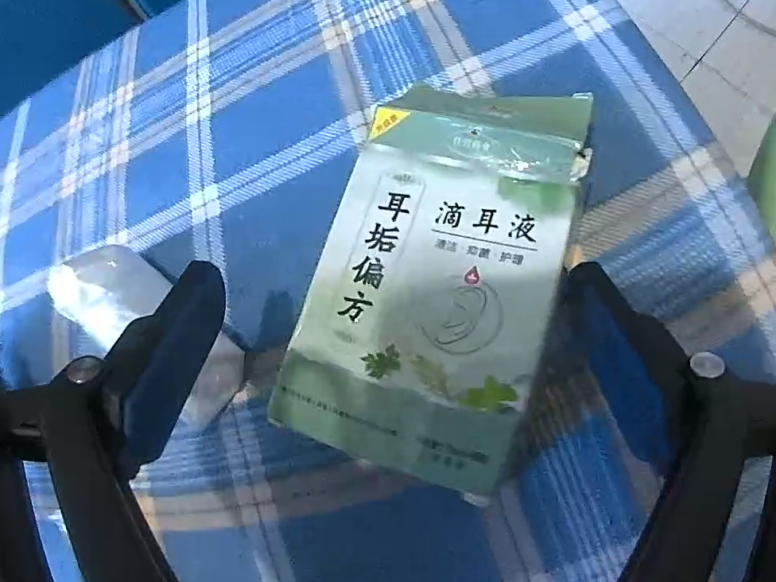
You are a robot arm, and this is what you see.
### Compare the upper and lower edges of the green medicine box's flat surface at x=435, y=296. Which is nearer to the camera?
lower

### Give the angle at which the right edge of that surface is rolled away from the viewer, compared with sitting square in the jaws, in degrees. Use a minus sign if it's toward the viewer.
-14

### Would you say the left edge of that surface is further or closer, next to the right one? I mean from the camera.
further

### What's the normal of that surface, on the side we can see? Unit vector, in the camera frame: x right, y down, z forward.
x=-0.26, y=-0.21, z=-0.94

